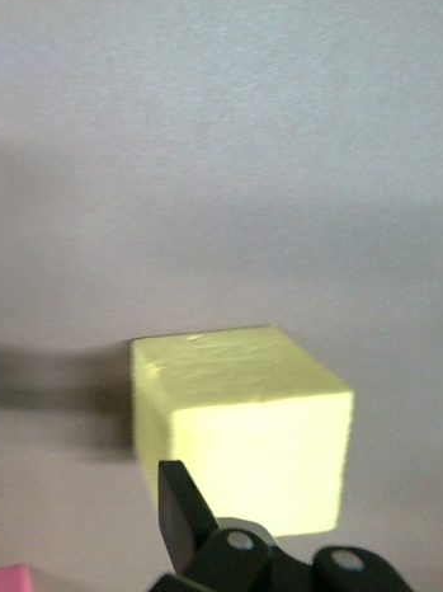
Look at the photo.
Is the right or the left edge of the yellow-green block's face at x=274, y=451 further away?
right
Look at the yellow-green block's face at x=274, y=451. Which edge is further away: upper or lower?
lower
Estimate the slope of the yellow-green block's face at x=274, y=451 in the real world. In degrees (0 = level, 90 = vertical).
2°
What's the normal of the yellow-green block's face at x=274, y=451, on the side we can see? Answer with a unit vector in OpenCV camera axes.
[0.37, 0.29, -0.88]
